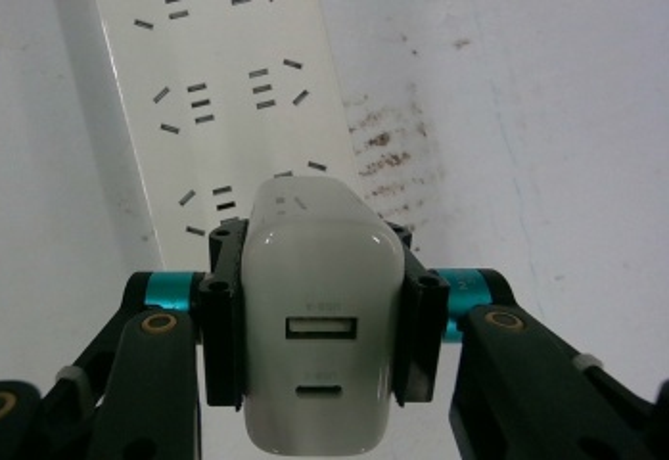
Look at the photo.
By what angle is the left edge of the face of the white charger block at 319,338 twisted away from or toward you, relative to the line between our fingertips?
0°.
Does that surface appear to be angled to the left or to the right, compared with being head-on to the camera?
Right.
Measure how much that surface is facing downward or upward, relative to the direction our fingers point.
Up by 4°.
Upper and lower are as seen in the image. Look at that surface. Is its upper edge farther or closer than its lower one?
Closer.
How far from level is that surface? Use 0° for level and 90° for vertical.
11°.
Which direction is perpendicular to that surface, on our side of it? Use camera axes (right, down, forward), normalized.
(0.18, 0.24, -0.96)
